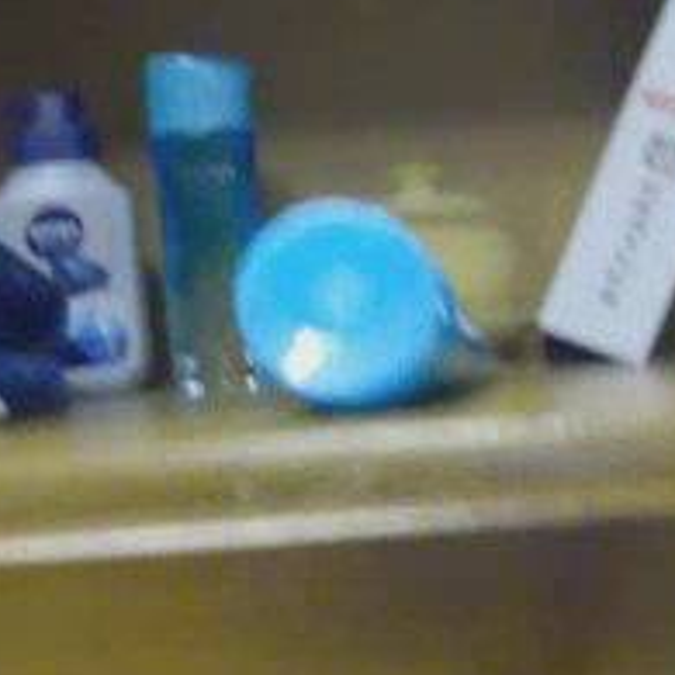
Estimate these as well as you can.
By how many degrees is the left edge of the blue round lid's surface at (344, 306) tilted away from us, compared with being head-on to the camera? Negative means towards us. -6
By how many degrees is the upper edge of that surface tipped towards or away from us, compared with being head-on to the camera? 0°
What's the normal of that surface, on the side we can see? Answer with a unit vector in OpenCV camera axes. [0.10, 0.03, -0.99]
